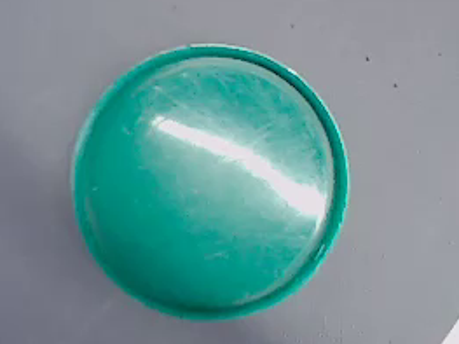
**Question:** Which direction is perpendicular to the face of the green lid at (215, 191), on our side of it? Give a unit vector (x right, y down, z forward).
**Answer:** (0.05, -0.02, -1.00)

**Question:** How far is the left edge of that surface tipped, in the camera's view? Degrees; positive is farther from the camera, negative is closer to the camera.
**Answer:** -1

